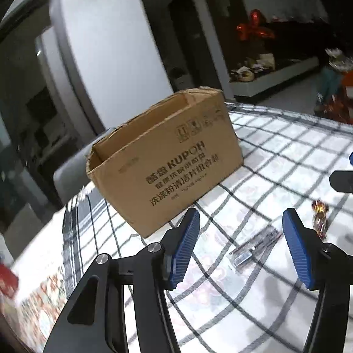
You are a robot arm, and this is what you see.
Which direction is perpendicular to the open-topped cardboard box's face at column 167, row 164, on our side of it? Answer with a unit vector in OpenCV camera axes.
x=0.38, y=0.41, z=-0.83

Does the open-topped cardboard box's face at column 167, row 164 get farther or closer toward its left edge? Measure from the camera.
closer

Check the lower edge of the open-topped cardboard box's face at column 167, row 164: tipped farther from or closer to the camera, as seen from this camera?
farther from the camera

